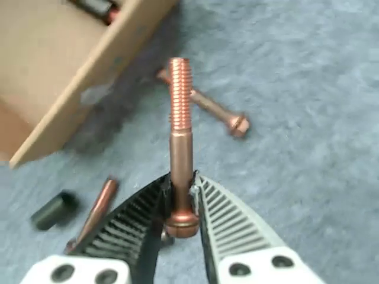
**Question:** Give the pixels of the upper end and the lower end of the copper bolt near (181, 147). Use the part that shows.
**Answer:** (180, 58) and (182, 237)

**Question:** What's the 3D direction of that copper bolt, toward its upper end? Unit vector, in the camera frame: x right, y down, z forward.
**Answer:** [-0.01, -1.00, -0.06]

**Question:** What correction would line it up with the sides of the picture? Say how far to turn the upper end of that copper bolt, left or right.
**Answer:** Turn it right by 1 degree

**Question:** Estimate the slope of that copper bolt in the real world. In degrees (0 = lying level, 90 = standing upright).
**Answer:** 7 degrees

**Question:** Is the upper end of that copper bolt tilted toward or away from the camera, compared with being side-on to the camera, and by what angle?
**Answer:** Toward the camera by 5 degrees

